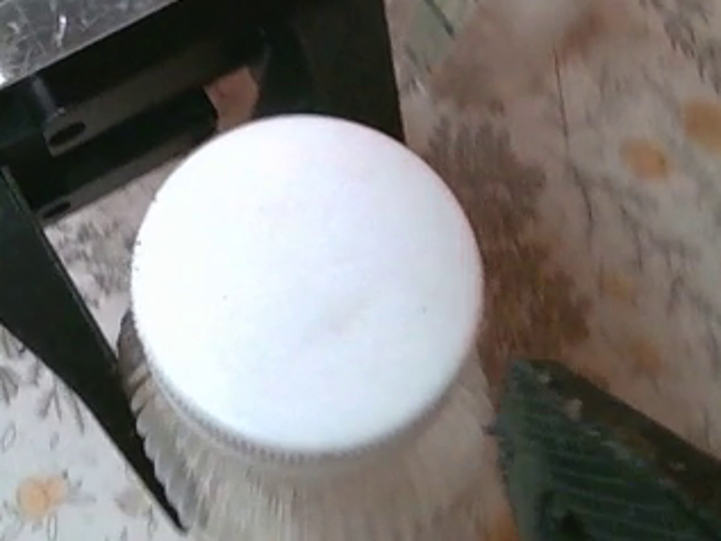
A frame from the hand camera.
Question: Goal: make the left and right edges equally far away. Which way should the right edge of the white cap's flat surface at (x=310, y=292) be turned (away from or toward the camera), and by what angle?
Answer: Turn it toward the camera by 6 degrees

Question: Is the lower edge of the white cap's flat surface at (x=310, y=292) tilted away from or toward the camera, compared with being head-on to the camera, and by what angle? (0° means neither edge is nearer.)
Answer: Toward the camera by 12 degrees

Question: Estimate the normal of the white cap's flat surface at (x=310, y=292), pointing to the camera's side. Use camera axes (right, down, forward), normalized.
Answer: [0.16, -0.23, -0.96]

